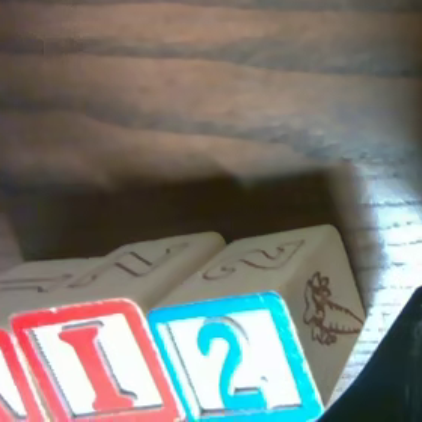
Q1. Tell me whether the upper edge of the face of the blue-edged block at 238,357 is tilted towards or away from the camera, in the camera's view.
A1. Towards.

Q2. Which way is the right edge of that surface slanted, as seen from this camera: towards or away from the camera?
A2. Towards.

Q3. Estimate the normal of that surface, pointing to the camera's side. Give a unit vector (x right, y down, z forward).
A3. [-0.52, 0.35, -0.78]

